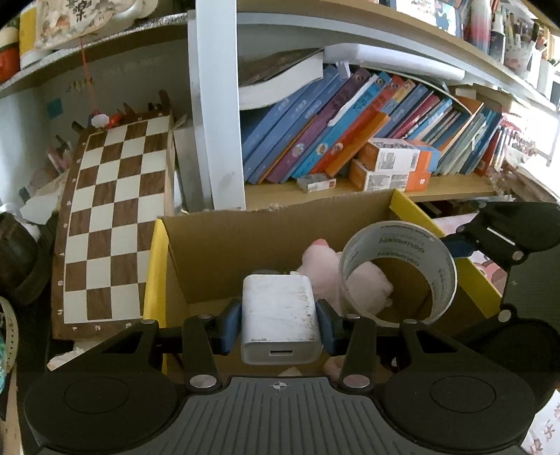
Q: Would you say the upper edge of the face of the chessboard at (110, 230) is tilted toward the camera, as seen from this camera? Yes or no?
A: no
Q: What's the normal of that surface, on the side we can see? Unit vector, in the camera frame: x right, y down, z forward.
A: x=0.12, y=-0.41, z=-0.90
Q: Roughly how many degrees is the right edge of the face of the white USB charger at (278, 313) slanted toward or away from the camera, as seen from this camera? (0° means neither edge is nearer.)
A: 1° away from the camera
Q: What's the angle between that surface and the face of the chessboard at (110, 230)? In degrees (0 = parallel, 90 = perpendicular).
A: 31°
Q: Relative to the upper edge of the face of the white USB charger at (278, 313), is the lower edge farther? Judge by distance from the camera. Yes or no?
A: no
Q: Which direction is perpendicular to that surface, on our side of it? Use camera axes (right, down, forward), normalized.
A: x=0.01, y=-0.82, z=-0.57
